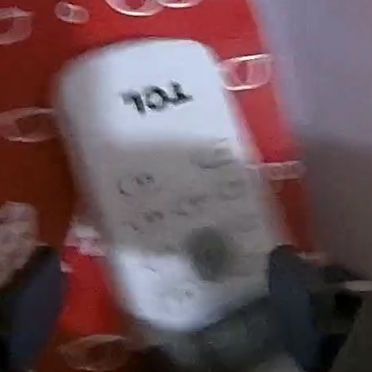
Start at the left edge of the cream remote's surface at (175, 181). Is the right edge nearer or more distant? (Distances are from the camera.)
More distant.
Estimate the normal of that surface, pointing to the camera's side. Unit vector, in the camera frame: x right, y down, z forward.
(0.43, -0.18, -0.89)
